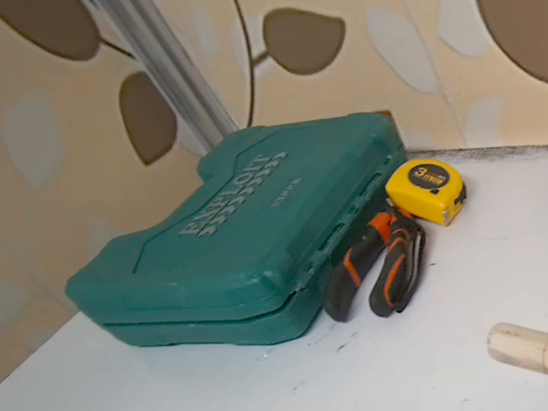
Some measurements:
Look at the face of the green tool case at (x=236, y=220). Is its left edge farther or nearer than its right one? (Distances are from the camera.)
Farther
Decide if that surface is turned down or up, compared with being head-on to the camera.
Up
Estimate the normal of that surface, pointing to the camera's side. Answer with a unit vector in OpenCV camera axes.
(-0.50, -0.80, -0.33)
